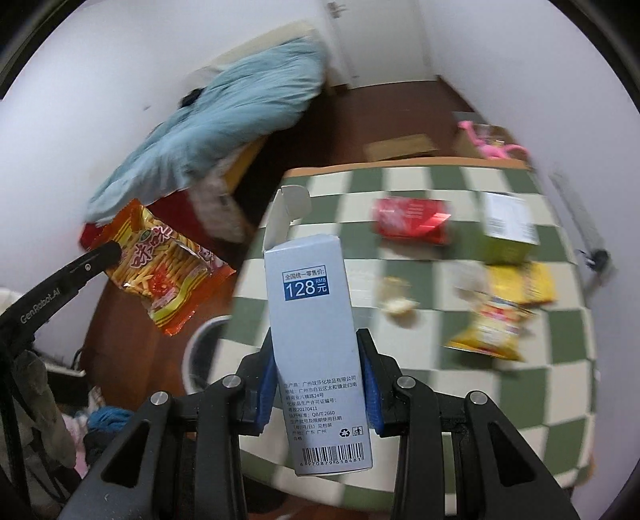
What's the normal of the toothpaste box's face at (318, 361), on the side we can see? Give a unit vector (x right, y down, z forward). [-0.11, -0.28, -0.95]
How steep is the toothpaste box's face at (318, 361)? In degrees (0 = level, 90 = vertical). 23°
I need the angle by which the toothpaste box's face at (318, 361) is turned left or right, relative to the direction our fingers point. 8° left
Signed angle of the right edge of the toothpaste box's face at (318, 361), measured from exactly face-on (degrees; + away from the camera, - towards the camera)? -6
